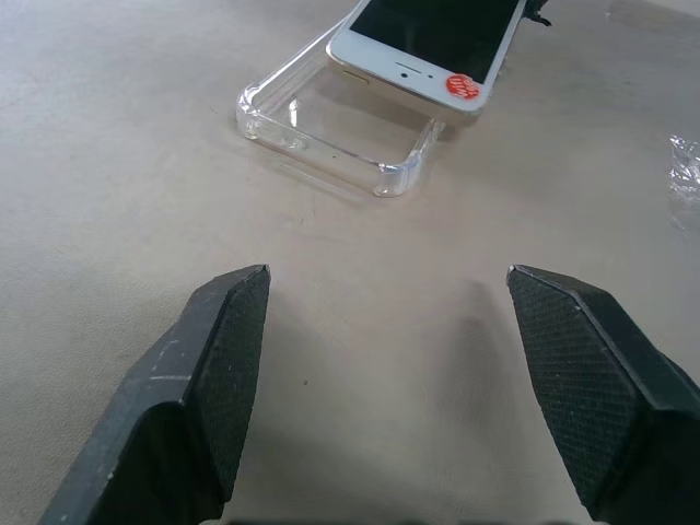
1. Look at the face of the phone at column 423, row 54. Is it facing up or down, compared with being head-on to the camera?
Up.
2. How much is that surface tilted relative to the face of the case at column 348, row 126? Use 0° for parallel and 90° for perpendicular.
9°.
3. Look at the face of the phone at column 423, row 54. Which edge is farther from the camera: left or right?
Right.
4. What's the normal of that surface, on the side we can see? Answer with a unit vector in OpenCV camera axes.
[0.10, -0.44, -0.89]
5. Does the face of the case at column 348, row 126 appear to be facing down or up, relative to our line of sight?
Up.
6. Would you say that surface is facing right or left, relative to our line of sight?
Right.
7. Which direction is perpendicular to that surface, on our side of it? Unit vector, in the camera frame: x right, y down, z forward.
[0.12, -0.57, -0.81]
